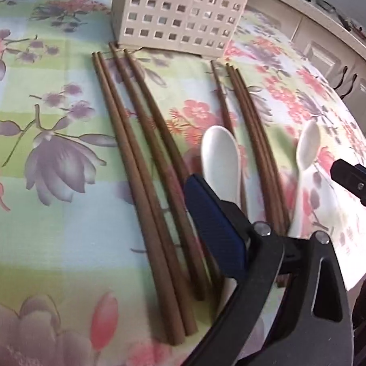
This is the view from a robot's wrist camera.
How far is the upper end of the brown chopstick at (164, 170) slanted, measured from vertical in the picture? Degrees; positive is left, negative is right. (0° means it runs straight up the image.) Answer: 21
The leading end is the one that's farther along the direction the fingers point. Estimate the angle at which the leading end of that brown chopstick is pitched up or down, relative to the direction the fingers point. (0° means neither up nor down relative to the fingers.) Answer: 31° up
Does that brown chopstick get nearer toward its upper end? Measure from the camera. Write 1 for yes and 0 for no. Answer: 0
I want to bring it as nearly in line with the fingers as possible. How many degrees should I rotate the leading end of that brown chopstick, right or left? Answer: Turn it 10° right
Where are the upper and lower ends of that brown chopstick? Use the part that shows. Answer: (110, 43) and (205, 298)
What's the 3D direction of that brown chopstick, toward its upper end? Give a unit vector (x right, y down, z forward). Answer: (-0.37, -0.87, 0.32)
